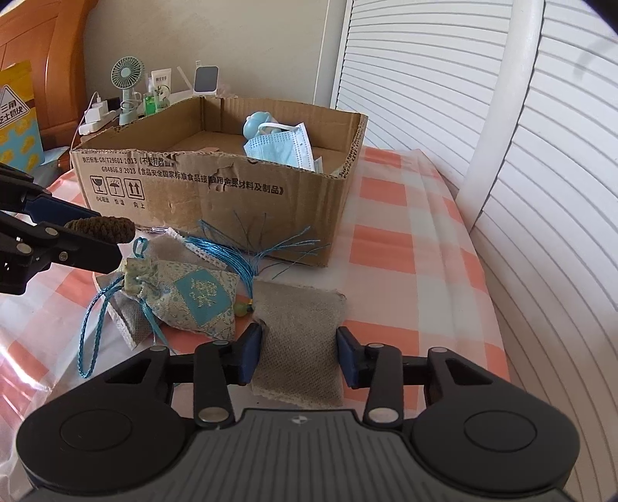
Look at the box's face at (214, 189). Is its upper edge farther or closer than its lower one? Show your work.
Normal (right, down, forward): [-0.21, 0.60, -0.77]
Result: Closer
